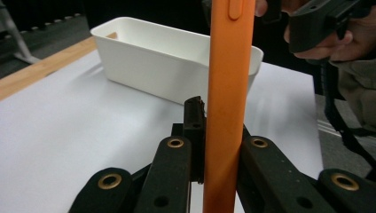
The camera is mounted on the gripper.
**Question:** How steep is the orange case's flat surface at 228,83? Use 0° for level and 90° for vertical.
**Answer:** 62°

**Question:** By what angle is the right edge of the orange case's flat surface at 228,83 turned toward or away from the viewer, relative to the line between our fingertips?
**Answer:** 1° toward

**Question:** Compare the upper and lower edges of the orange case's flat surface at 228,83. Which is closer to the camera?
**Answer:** upper

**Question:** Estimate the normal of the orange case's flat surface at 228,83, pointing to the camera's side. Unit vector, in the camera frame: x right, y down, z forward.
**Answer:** x=-0.02, y=0.25, z=-0.97

